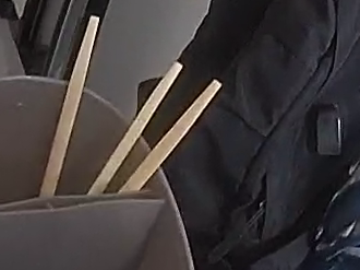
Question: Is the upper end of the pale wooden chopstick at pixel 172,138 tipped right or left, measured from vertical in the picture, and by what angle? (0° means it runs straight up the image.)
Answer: Right by 40°

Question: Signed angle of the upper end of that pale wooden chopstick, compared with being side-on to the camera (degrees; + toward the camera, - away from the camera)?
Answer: 6

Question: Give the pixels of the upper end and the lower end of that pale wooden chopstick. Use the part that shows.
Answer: 219,82 and 124,196

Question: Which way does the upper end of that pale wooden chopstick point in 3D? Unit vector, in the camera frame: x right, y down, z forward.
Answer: (0.63, -0.77, -0.10)

